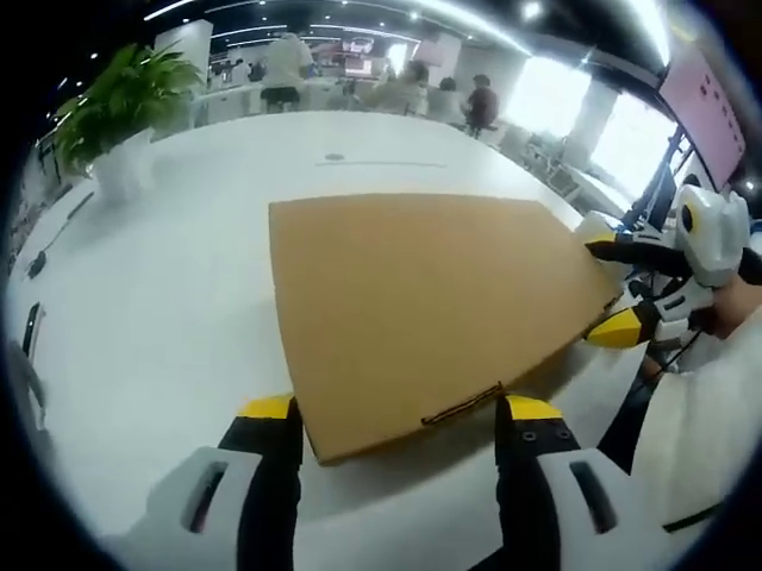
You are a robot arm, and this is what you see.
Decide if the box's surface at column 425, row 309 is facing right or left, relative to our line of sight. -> Right
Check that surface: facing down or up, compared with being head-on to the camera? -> Up
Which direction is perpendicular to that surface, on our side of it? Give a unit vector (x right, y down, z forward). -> [0.18, -0.64, -0.75]
